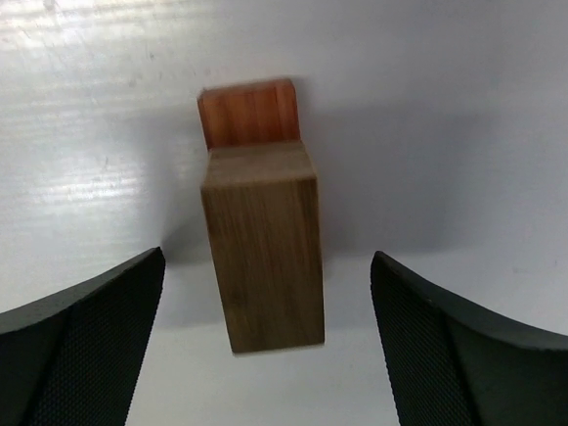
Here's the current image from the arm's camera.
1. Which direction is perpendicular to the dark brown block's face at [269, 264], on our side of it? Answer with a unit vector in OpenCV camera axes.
x=0.08, y=0.46, z=-0.88
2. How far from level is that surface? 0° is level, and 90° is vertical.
1°
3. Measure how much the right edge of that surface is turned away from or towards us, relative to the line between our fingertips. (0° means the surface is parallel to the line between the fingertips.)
away by 5°
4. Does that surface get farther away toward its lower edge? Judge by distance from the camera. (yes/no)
yes
